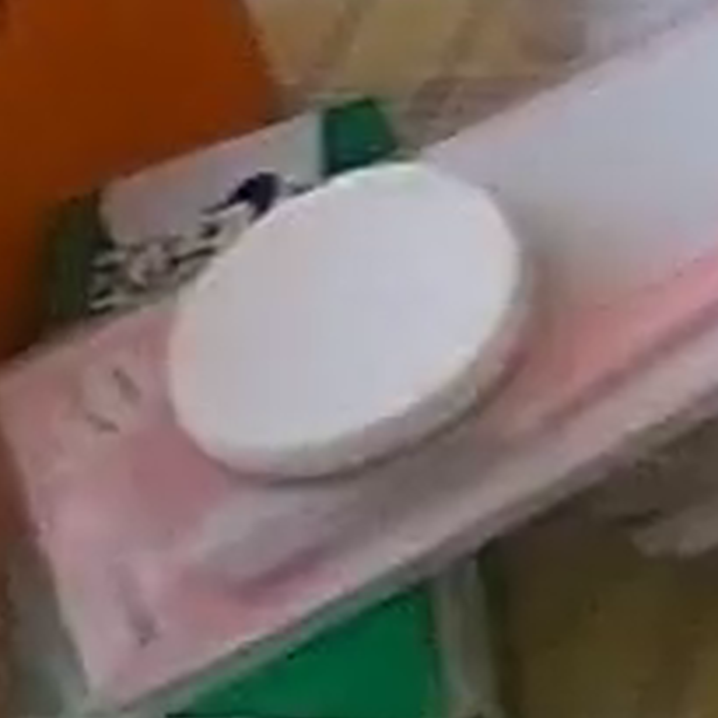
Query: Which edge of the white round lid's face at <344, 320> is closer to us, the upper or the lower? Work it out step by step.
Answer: Normal (right, down, forward): [-0.41, -0.64, -0.65]
Result: Lower
